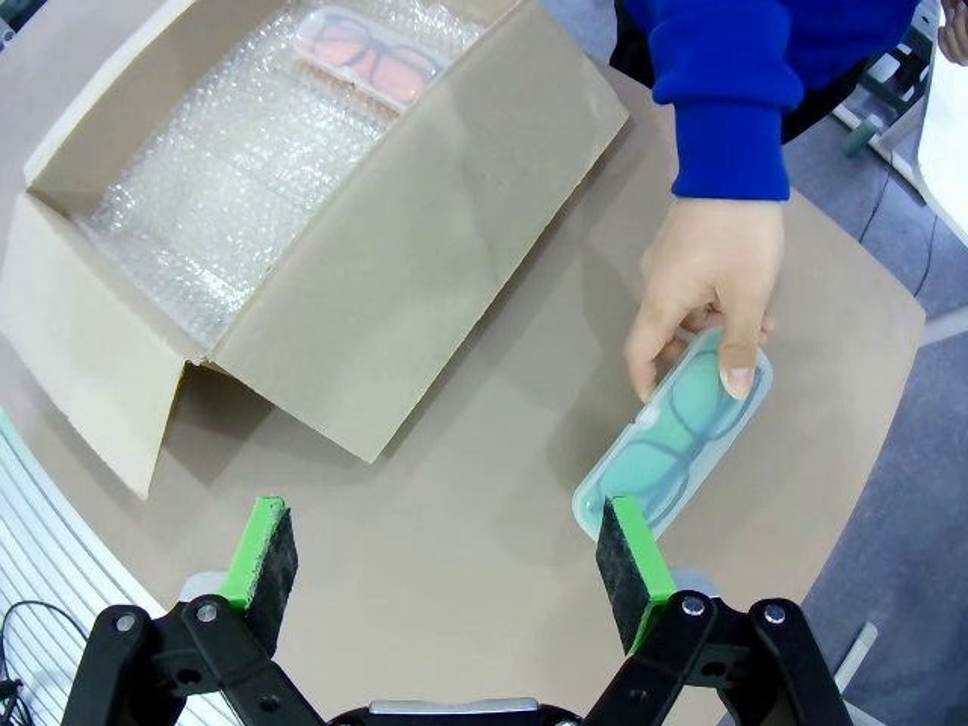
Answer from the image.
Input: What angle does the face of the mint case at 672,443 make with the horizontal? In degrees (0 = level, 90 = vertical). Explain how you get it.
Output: Normal (right, down, forward): (-0.07, 0.07, -1.00)
Up: (-0.01, -0.19, -0.98)
Result: 16°
